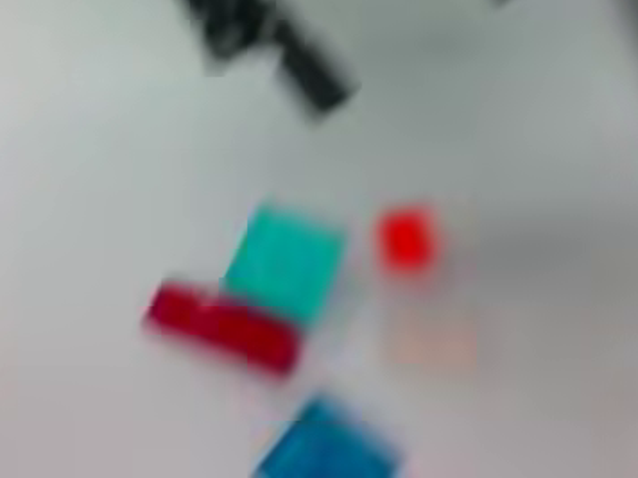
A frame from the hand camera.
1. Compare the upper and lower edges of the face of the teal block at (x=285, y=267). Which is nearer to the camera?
the lower edge
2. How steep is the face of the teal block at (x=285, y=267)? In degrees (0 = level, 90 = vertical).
2°
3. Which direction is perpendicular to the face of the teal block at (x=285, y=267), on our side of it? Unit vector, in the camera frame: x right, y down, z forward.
(0.05, -0.41, -0.91)
